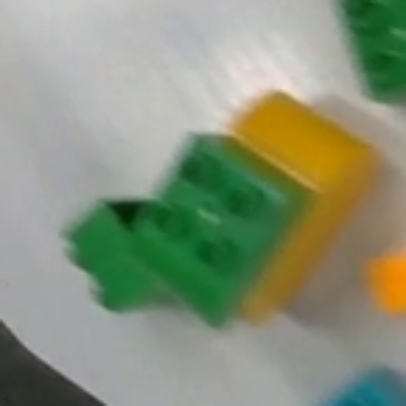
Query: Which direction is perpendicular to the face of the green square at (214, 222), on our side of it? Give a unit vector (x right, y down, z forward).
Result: x=-0.36, y=0.07, z=-0.93
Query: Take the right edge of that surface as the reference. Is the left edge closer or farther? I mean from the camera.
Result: Farther
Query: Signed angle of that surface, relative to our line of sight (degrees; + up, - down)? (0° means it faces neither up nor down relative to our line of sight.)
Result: -5
